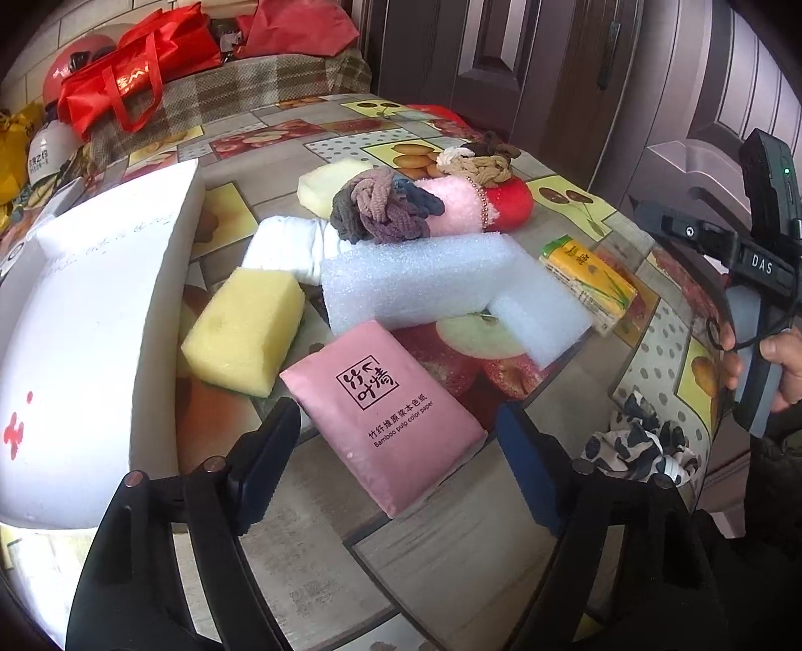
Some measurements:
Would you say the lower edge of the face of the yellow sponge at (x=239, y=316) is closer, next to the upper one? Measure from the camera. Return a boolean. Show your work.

Normal (right, down, forward): x=0.14, y=-0.62, z=-0.77
Result: True

